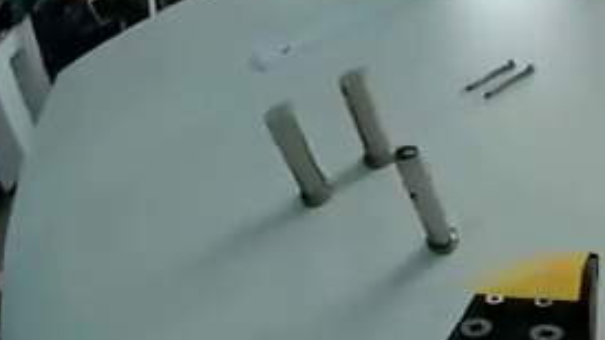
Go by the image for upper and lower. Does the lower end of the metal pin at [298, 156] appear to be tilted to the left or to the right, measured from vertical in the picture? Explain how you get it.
Ends: lower [323, 204]; upper [275, 106]
Result: To the right
